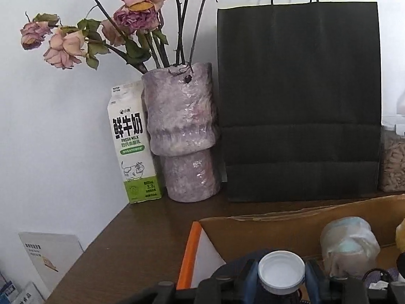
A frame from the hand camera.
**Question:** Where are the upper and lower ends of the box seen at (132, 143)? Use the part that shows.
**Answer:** (121, 85) and (148, 201)

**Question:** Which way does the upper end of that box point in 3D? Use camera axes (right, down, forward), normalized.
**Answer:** [-0.19, -0.96, -0.22]

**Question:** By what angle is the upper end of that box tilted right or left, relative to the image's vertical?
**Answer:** Left by 13°

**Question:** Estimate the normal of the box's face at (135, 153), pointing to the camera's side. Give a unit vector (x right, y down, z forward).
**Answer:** [-0.03, 0.24, -0.97]

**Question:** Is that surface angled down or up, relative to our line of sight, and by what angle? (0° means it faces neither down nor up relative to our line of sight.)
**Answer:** Down by 15°

